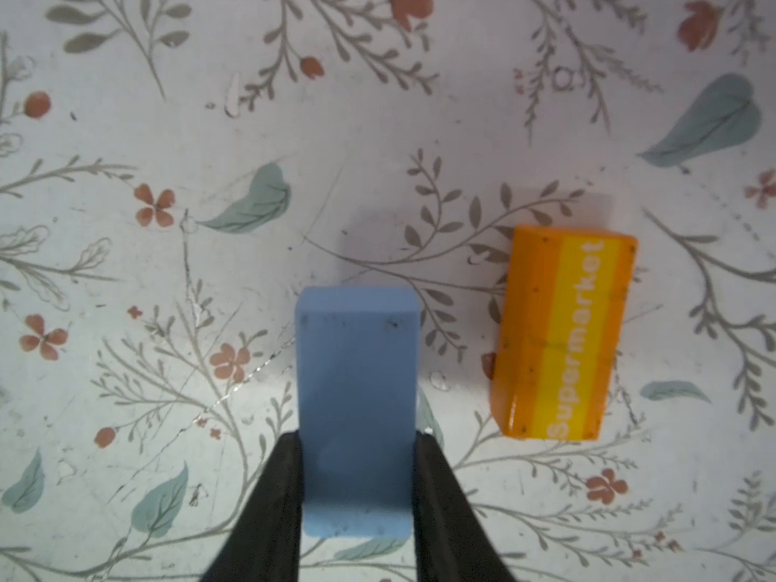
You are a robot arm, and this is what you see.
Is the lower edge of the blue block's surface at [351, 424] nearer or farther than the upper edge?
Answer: farther
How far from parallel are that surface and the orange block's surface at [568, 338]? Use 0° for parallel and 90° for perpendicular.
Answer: 3 deg
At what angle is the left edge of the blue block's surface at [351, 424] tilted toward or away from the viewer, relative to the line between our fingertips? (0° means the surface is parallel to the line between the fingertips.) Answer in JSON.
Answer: {"direction": "none", "degrees": 0}
